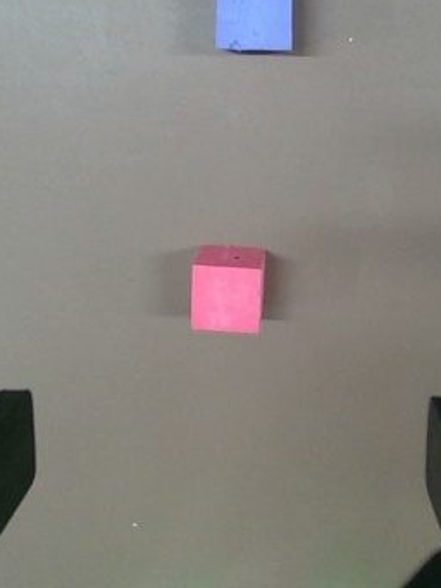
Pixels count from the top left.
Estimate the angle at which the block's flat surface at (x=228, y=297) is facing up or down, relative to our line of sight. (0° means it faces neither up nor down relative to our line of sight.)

19° down

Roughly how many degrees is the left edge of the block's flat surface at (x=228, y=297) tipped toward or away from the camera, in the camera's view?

6° away

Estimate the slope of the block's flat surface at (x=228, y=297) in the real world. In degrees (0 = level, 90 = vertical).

1°

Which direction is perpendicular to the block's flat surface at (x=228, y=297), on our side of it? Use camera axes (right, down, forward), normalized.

[-0.12, 0.32, -0.94]

